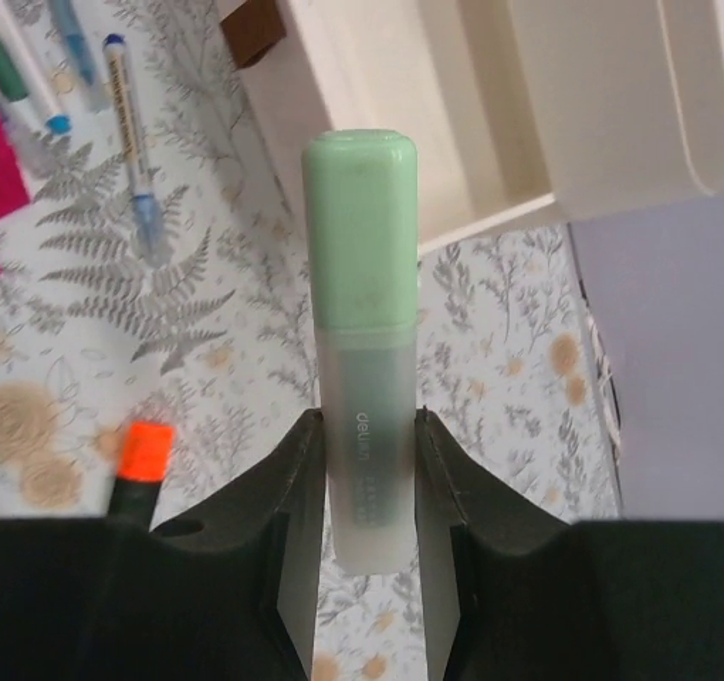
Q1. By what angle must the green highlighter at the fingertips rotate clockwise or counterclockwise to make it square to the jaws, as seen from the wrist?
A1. turn it clockwise by 1 deg

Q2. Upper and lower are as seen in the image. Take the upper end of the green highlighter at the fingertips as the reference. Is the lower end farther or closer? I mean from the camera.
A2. farther

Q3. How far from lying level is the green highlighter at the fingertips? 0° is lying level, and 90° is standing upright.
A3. 16 deg

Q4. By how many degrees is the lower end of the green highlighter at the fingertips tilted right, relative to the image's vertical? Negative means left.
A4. 1

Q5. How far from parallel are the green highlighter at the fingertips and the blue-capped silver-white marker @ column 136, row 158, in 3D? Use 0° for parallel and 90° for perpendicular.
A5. 15 deg

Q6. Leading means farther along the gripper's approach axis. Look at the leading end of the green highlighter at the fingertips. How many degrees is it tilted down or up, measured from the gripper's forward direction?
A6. up by 63 deg

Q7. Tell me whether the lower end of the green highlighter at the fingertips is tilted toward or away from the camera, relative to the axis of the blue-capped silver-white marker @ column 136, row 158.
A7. away

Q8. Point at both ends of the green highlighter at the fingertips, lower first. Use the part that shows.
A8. column 372, row 573 and column 361, row 130

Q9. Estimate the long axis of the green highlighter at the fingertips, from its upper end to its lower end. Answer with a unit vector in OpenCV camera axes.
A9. x=0.03, y=0.93, z=0.37

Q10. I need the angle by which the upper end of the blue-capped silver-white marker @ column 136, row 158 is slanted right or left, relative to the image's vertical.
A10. left by 11 deg

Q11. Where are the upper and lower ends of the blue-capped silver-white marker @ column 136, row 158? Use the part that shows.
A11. column 111, row 34 and column 158, row 266

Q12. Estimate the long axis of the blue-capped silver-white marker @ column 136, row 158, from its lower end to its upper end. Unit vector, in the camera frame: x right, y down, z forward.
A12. x=-0.15, y=-0.98, z=-0.15

